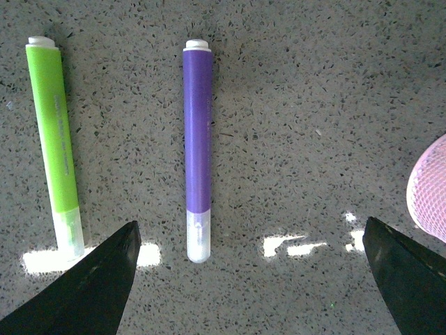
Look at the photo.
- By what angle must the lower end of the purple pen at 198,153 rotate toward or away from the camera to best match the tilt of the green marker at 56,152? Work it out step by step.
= Ends: lower 199,262; upper 197,39
Axis, upper to lower (right, down, forward): (-0.02, 0.97, 0.26)
Other ends: lower 72,258; upper 40,36
Other axis, upper to lower: (-0.01, 0.97, 0.25)
Result: Turn it toward the camera by 1 degree.
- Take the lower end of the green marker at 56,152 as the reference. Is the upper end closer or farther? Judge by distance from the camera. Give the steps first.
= Ends: upper 40,36; lower 72,258
Axis, lower to upper (right, down, forward): (0.01, -0.97, -0.25)
Result: Closer.
